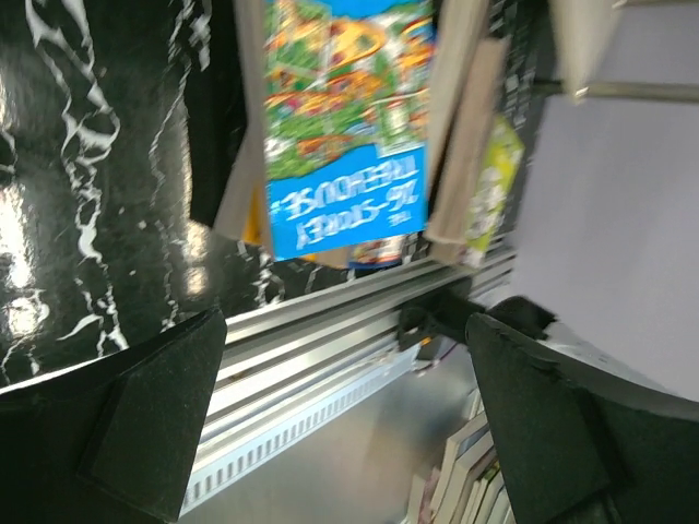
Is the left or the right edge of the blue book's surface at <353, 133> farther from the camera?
The right edge.
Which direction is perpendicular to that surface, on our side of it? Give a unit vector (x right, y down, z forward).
[0.56, 0.26, -0.79]
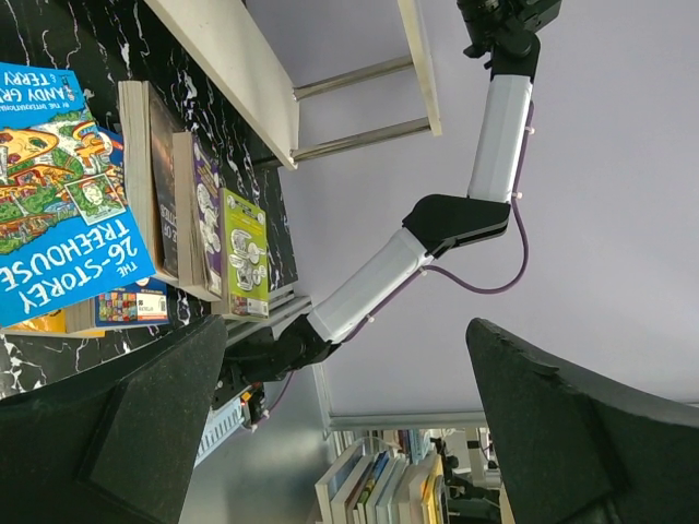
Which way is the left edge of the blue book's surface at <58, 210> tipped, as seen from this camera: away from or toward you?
Toward me.
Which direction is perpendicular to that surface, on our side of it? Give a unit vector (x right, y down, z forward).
[0.80, -0.18, -0.57]
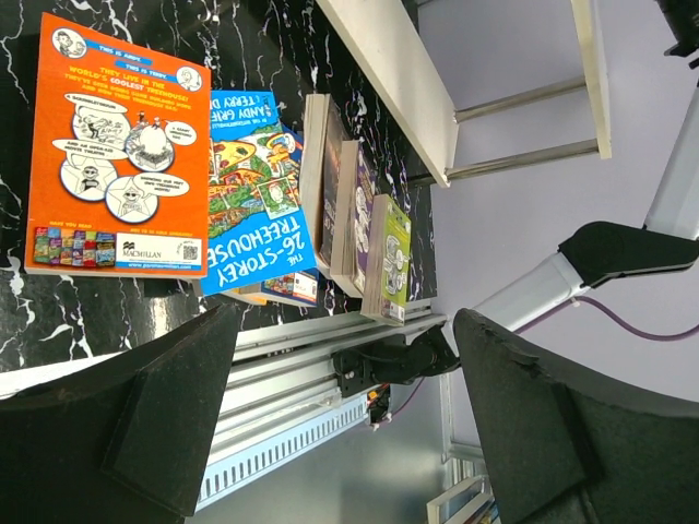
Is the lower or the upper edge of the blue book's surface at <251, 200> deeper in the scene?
The upper edge.
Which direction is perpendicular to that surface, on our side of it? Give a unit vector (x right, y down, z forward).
[0.59, -0.14, -0.80]
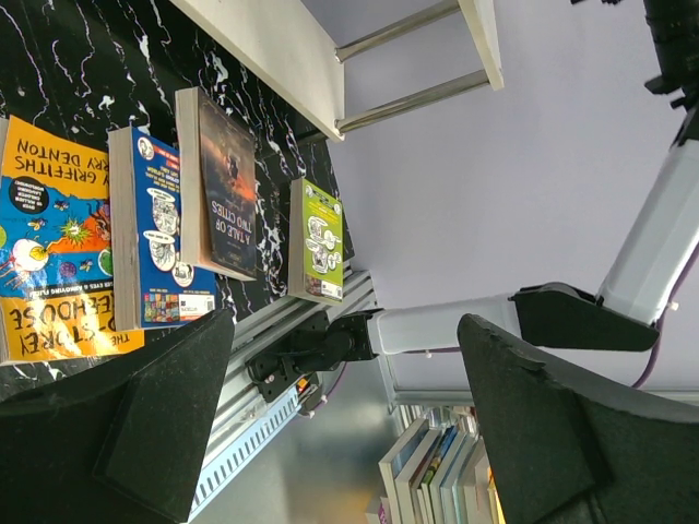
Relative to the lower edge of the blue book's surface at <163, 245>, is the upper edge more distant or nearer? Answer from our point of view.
More distant.
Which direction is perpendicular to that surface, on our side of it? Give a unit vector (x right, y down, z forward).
[0.96, -0.13, -0.25]
